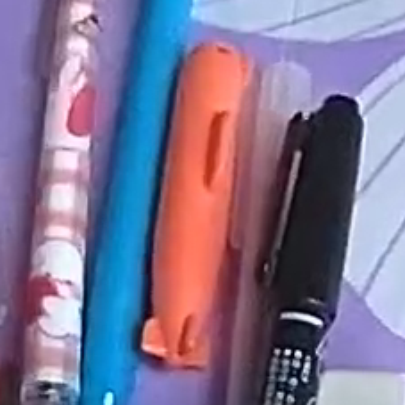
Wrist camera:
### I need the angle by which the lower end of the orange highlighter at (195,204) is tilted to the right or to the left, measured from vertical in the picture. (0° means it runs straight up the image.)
left by 8 deg

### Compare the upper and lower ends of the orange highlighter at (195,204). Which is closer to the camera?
lower

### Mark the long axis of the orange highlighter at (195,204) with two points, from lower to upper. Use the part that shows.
(175,365) and (218,43)

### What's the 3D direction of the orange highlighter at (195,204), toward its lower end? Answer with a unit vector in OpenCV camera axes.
[-0.12, 0.89, -0.44]

